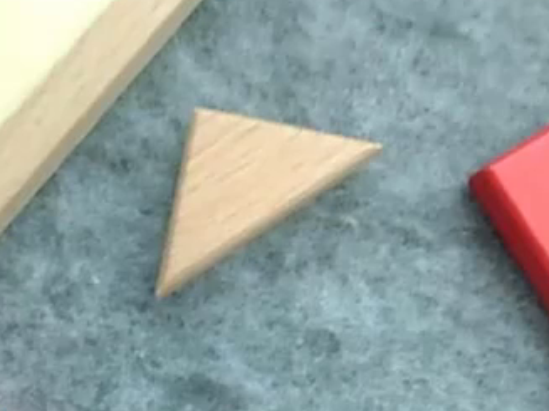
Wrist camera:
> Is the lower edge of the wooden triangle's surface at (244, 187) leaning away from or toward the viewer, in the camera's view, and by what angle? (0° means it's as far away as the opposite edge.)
Toward by 16 degrees.
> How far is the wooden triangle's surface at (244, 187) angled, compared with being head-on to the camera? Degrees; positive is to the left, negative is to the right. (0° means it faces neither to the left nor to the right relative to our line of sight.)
-6
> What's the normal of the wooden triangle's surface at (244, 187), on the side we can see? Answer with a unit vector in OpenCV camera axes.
[0.14, -0.25, -0.96]
